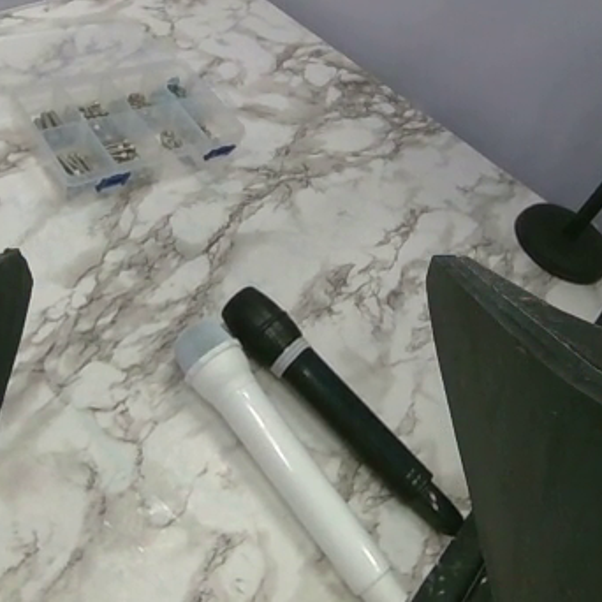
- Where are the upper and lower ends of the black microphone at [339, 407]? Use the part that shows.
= [233, 298] and [458, 530]
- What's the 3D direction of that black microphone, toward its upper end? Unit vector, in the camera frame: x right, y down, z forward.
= [-0.70, -0.69, 0.15]
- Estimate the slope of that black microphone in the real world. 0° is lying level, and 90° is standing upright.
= 4°
